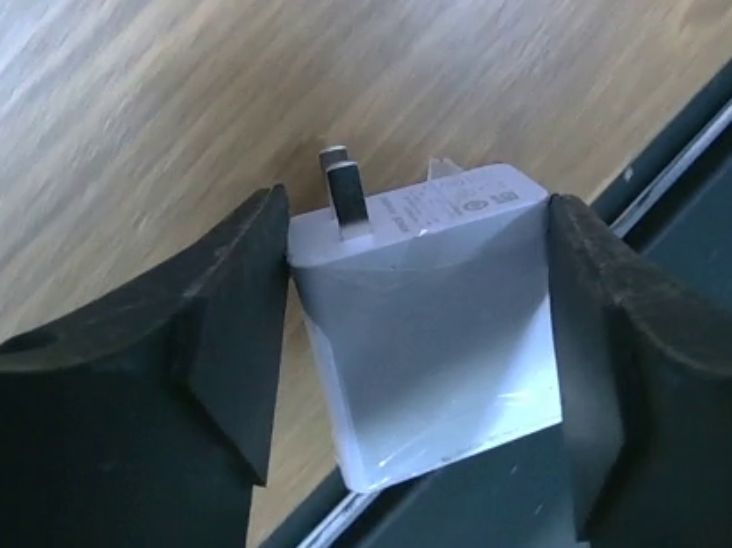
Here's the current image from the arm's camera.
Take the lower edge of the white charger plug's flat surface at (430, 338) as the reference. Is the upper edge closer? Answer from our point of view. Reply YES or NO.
YES
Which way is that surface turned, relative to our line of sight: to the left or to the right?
Right.
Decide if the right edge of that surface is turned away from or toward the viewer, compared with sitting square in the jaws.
Away.
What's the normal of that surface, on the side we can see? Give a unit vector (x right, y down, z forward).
(0.18, 0.44, -0.88)
